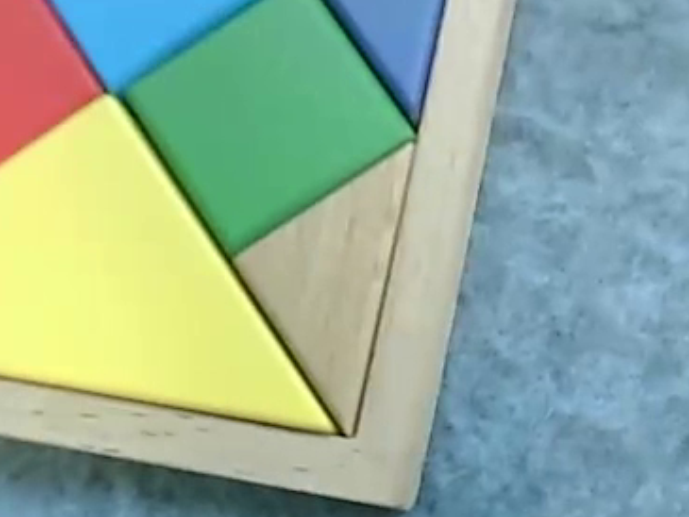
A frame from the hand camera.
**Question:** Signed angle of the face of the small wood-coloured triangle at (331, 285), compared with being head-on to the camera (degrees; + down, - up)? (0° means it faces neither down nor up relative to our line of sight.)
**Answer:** -16

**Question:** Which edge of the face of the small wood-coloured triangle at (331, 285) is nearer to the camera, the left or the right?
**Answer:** The right edge

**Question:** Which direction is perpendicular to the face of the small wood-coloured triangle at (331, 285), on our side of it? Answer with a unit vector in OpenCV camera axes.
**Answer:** [-0.24, -0.29, -0.93]

